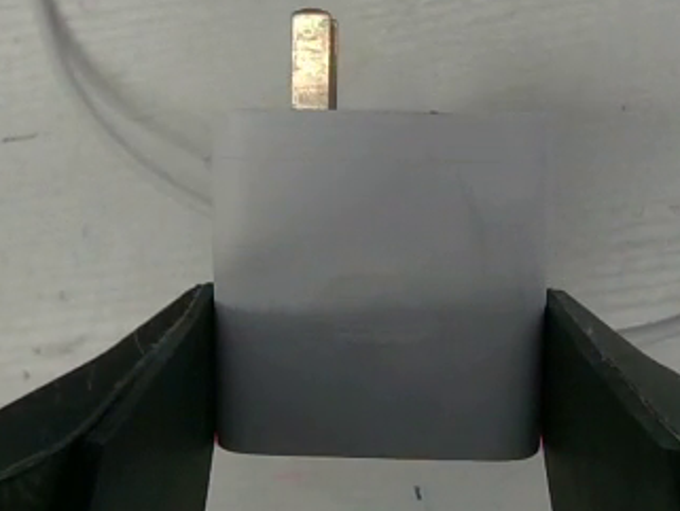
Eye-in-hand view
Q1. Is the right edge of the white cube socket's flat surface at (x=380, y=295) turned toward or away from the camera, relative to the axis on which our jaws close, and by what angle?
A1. 0 degrees.

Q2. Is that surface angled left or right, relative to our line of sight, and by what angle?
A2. 1 degree left.

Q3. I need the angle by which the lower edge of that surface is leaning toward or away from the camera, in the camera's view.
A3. 12 degrees away from the camera.

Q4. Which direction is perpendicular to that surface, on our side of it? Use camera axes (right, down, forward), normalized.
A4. x=-0.06, y=0.17, z=-0.98

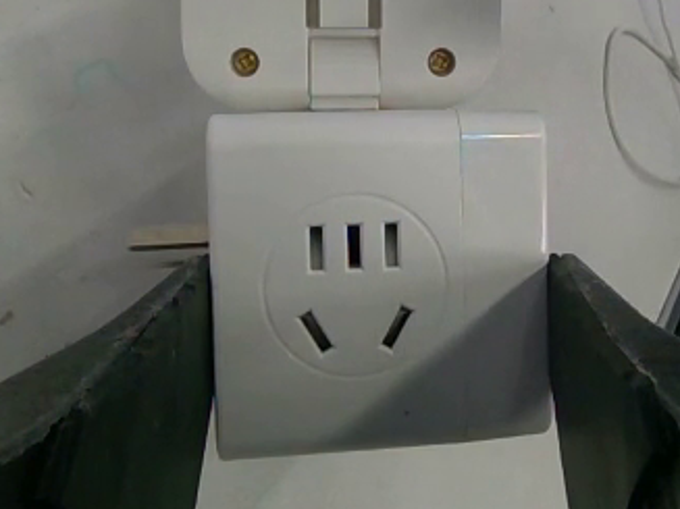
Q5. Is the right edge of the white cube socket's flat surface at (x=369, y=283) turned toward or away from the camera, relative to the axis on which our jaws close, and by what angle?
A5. 9 degrees away from the camera.

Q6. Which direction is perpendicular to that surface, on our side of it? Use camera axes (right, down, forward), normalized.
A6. x=0.06, y=0.09, z=-0.99

